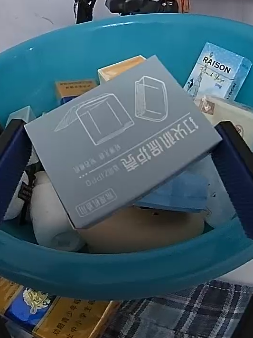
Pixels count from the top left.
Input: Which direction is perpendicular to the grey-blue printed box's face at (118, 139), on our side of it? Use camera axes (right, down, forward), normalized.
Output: x=-0.02, y=-0.23, z=-0.97
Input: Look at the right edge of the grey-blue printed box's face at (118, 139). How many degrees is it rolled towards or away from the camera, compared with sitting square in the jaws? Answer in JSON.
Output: {"direction": "towards", "degrees": 3}
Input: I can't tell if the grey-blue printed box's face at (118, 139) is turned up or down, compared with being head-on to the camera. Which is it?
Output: up
